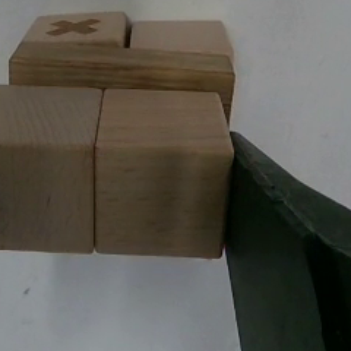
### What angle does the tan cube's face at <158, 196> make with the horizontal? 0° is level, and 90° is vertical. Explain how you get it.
Normal (right, down, forward): x=0.04, y=0.53, z=-0.85
Up: x=0.03, y=0.53, z=-0.85
Result: 0°

